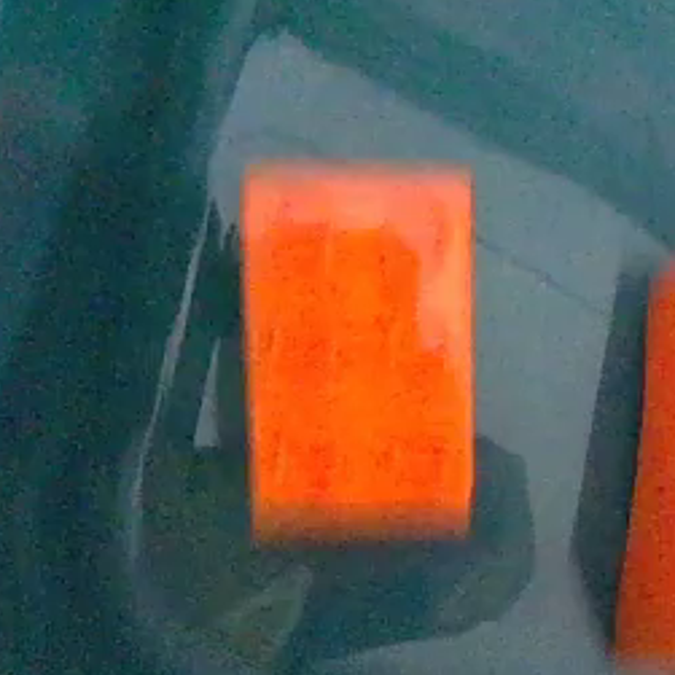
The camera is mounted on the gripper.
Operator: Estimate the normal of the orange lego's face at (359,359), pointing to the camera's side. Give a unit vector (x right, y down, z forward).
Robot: [0.04, -0.01, -1.00]
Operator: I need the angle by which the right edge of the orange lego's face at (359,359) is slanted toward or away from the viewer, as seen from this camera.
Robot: 3 degrees away
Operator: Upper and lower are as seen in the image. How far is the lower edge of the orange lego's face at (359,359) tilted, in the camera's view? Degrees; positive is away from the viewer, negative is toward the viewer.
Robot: 0
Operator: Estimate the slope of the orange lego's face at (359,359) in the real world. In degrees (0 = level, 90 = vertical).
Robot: 2 degrees
